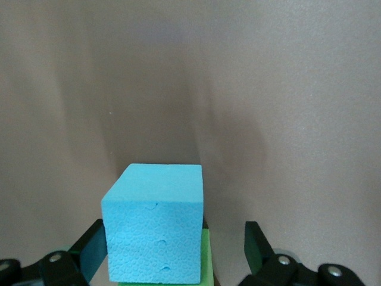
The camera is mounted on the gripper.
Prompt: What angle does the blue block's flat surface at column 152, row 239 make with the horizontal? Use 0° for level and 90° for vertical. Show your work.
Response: Normal (right, down, forward): [-0.07, 0.23, -0.97]
Up: [-0.20, 0.26, -0.95]
Result: 8 degrees

